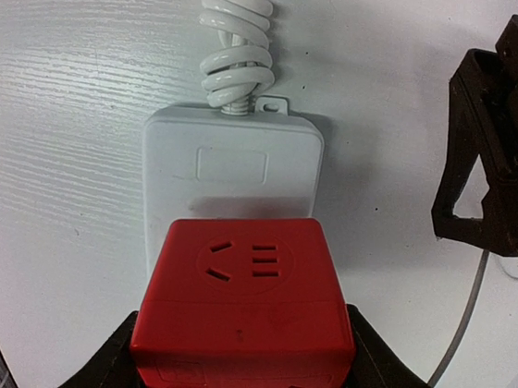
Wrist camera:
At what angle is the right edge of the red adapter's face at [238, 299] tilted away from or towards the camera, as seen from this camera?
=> 0°
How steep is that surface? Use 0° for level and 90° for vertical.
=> 84°
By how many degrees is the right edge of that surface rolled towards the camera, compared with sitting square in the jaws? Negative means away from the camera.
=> -1
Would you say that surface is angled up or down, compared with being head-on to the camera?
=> up
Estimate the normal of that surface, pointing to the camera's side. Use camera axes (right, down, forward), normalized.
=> [0.03, -0.87, -0.50]
